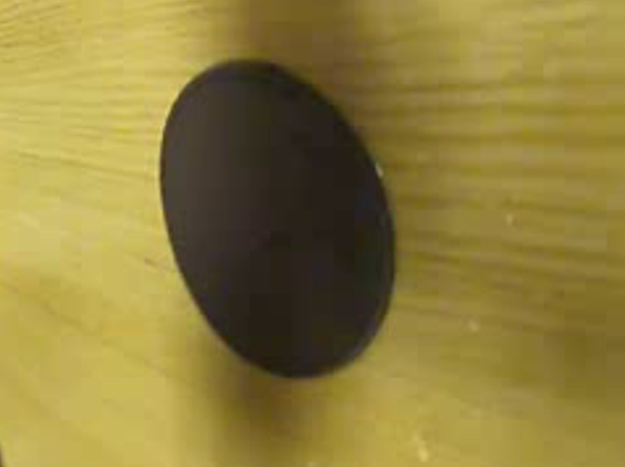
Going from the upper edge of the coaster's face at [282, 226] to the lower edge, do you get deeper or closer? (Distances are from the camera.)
deeper
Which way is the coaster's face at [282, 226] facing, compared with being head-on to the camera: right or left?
left
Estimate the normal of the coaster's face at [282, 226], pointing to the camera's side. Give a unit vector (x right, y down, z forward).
x=-0.63, y=0.32, z=-0.71
